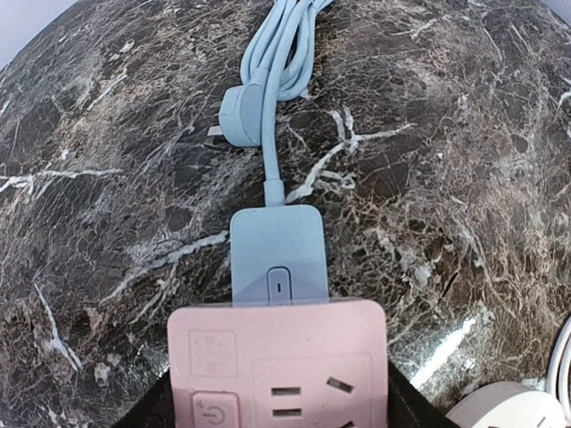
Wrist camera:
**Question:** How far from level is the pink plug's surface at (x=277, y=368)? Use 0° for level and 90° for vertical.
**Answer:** 3 degrees

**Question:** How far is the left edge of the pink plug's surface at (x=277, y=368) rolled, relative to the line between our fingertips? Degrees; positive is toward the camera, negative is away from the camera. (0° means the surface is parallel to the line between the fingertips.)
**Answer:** 1

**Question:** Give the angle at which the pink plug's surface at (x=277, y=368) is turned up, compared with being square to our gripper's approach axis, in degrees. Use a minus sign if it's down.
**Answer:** 37

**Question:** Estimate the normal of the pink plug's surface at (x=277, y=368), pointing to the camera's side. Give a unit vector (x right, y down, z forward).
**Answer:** (0.02, -0.23, -0.97)

